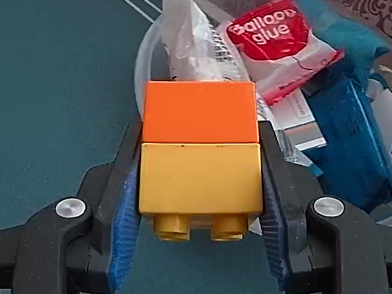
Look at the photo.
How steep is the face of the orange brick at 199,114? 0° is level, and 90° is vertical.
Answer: 14°
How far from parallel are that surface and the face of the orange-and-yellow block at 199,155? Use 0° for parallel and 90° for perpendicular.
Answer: 2°
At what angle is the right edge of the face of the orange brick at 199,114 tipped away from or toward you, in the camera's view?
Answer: 0°
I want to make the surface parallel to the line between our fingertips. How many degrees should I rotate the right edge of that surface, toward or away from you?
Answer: 0°
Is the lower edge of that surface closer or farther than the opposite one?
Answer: closer
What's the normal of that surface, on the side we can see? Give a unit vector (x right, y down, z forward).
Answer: (-0.01, -0.39, -0.92)
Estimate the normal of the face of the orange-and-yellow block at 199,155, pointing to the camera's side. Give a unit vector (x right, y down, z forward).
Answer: (-0.01, -0.36, -0.93)
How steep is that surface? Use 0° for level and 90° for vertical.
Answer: 15°
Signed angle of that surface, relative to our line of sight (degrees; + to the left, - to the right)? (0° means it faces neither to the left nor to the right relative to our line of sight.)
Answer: 0
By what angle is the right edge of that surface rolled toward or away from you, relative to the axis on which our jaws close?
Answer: 0°
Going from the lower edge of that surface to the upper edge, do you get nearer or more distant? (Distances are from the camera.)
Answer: more distant
